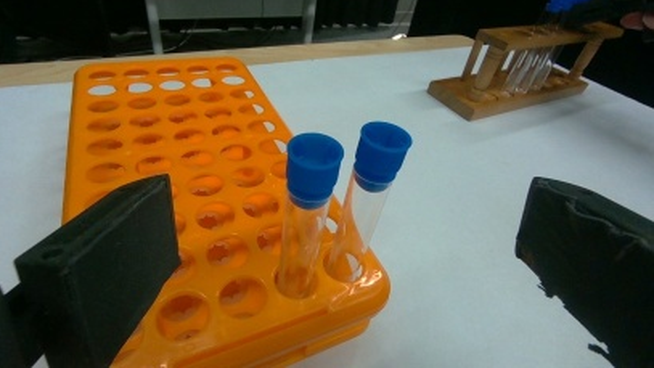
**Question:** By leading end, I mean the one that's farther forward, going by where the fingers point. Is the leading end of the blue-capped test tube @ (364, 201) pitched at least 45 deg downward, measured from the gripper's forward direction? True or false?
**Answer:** true

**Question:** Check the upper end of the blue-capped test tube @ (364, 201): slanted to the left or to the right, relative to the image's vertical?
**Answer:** to the right

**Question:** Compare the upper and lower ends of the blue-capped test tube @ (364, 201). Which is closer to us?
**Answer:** the upper end

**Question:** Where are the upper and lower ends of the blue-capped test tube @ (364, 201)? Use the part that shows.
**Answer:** (389, 123) and (339, 280)

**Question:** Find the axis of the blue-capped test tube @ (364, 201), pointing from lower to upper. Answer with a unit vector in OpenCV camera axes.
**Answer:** (0.15, -0.73, -0.67)

